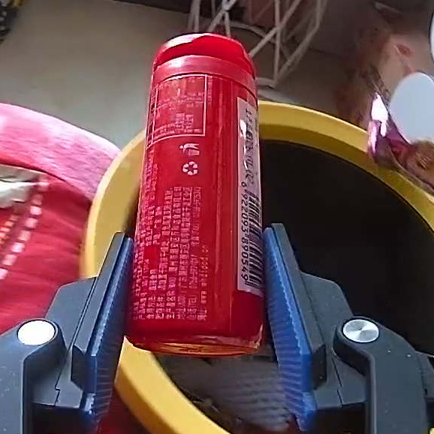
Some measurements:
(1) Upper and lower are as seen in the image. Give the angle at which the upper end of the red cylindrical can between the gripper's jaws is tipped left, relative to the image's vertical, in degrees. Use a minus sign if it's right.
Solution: 0
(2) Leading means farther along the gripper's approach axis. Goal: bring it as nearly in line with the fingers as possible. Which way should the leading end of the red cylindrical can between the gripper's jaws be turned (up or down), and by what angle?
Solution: Turn it 45° down
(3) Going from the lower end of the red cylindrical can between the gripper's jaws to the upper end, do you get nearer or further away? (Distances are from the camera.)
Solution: Further away
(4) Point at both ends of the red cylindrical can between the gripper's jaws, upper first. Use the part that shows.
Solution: x=198, y=33 and x=198, y=357
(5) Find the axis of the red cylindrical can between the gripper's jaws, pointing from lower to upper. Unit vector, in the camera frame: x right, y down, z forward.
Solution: (-0.02, -0.94, 0.34)
